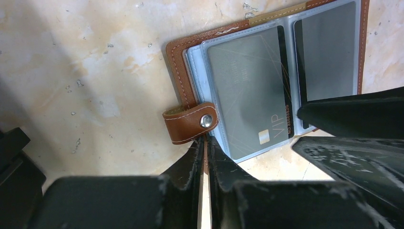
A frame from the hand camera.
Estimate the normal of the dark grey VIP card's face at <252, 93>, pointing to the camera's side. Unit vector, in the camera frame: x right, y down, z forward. x=0.26, y=0.30, z=-0.92
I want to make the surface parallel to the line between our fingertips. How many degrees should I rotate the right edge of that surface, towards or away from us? turn it 16° towards us
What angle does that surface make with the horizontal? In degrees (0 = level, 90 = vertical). 2°
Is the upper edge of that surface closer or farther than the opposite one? closer
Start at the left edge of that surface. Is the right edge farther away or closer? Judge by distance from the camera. farther away
